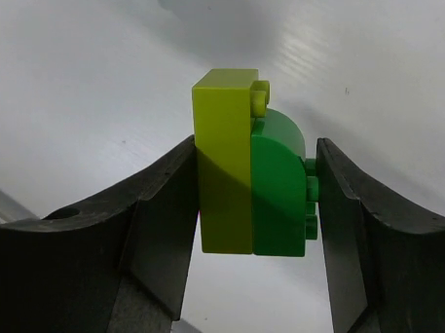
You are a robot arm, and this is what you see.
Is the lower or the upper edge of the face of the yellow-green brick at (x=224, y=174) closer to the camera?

the upper edge

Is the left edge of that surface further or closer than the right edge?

further

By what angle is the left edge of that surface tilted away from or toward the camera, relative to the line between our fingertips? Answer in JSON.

{"direction": "away", "degrees": 4}

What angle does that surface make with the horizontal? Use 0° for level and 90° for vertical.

16 degrees

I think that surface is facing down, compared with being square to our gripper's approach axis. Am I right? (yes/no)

no

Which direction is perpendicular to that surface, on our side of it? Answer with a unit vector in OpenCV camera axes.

[-0.20, 0.42, -0.89]

